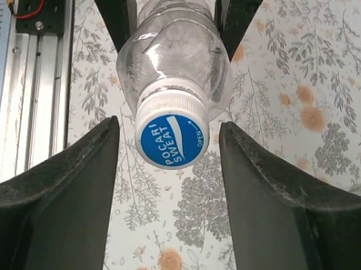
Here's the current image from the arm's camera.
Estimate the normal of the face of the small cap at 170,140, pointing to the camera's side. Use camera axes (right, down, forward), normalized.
x=0.06, y=0.54, z=-0.84
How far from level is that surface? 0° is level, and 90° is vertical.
47 deg
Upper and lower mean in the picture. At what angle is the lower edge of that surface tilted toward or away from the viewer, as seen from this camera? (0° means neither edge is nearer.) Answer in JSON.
{"direction": "away", "degrees": 33}
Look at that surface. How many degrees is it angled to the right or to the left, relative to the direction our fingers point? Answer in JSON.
{"direction": "right", "degrees": 3}
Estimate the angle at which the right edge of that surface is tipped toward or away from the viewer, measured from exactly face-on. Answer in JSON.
{"direction": "away", "degrees": 2}
